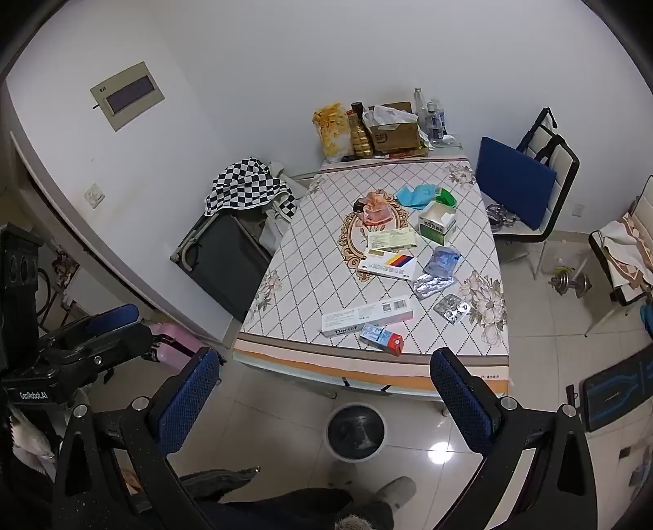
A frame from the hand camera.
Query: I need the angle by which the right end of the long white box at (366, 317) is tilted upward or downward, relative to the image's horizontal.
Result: Up by 14 degrees
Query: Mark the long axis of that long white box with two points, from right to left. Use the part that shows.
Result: (412, 305) and (320, 327)
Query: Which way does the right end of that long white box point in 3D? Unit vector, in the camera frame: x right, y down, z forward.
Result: (0.95, -0.26, -0.18)
